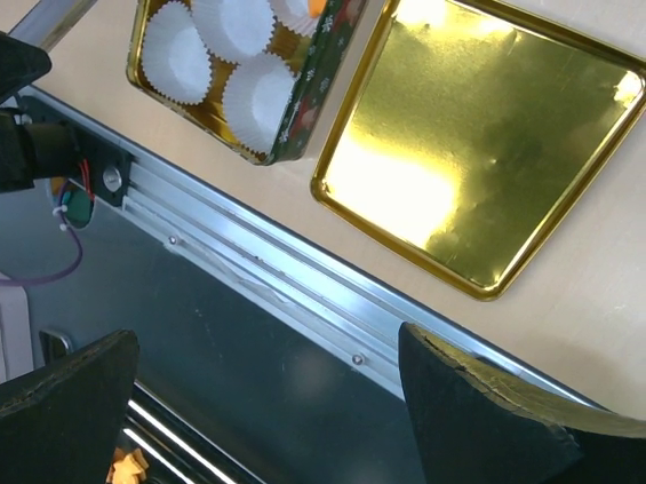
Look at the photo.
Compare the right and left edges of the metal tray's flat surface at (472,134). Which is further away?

the left edge

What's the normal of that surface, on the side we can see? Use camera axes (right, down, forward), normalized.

x=-0.45, y=0.22, z=-0.86

